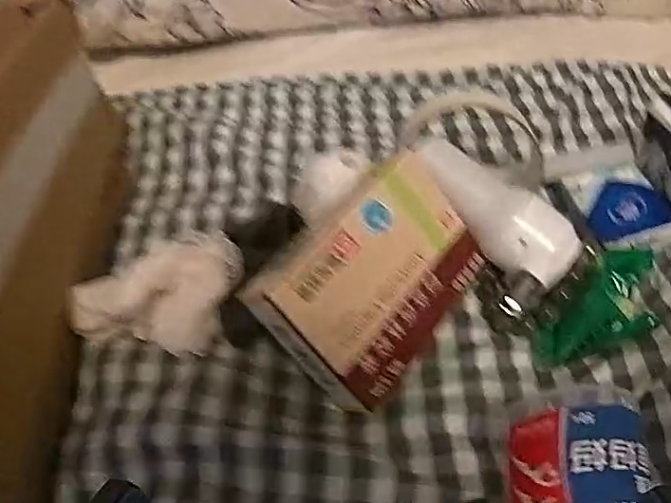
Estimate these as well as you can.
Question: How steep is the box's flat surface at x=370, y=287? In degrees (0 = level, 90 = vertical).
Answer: 47°

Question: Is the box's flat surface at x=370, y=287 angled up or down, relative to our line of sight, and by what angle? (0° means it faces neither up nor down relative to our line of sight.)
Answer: Up by 7°

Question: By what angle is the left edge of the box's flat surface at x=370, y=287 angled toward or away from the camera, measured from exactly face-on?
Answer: Toward by 33°

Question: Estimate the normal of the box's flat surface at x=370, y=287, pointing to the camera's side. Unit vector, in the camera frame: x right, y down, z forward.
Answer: x=0.50, y=-0.15, z=-0.86

